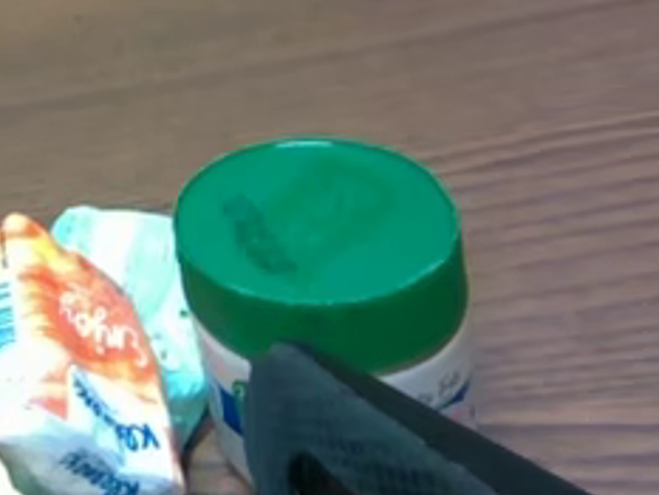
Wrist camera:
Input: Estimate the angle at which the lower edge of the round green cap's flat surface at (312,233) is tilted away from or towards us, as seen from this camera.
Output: Towards by 47°
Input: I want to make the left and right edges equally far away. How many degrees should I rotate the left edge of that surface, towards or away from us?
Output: Turn it towards us by 6°
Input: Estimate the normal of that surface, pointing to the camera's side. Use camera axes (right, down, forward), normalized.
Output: [-0.06, -0.72, -0.69]
